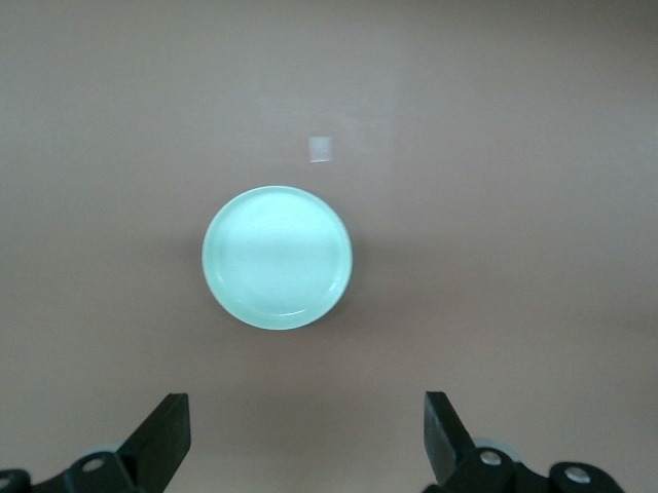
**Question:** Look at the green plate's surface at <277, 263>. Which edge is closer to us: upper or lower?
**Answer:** the upper edge

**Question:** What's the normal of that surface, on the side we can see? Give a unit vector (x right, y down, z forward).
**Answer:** x=0.05, y=0.17, z=-0.98

